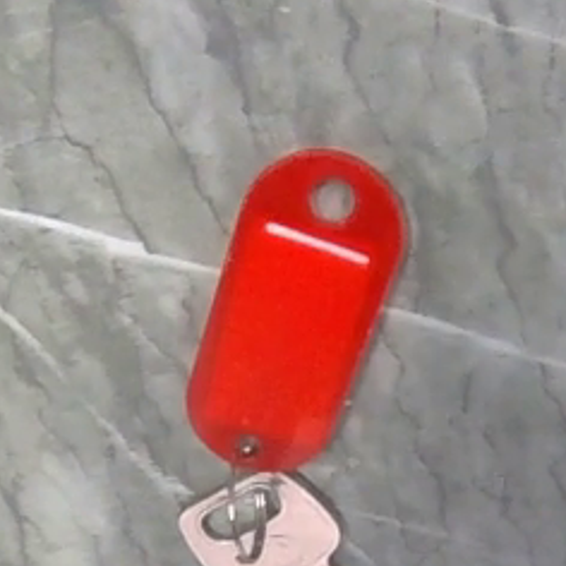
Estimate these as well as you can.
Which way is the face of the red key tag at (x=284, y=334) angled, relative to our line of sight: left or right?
left
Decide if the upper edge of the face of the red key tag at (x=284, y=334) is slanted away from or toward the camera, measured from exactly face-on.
toward the camera
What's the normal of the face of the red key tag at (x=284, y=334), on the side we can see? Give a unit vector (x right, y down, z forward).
x=-0.16, y=0.38, z=-0.91
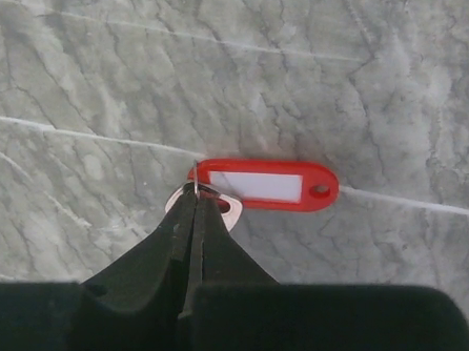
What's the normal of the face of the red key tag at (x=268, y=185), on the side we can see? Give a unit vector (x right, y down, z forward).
x=-0.16, y=0.49, z=-0.86
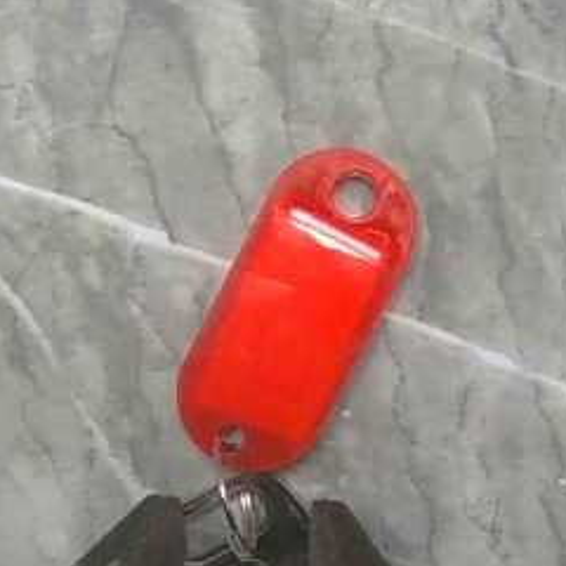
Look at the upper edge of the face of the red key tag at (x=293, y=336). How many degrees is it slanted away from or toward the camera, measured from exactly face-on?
toward the camera by 4 deg
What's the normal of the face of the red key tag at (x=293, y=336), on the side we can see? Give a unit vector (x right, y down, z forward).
x=-0.07, y=0.01, z=-1.00
